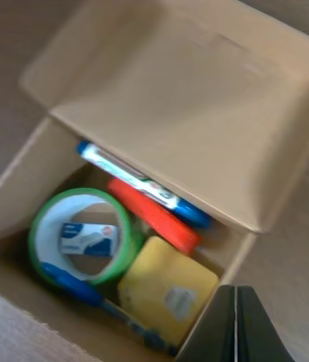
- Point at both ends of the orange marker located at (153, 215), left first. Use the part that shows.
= (110, 181) and (195, 247)
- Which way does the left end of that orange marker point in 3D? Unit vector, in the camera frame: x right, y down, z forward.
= [-0.77, -0.61, 0.18]
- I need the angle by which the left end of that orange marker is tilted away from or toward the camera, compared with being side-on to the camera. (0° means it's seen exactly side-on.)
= 7° away
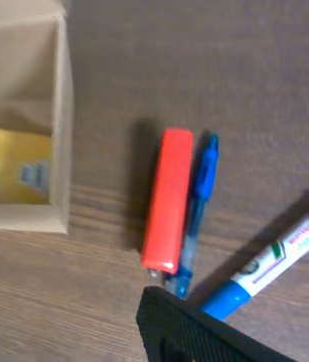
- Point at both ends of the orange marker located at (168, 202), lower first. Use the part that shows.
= (157, 277) and (179, 128)
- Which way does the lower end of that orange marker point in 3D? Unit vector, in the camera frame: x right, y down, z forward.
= [-0.13, 0.98, -0.18]
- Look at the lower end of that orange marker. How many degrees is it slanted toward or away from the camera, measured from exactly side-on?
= 7° toward
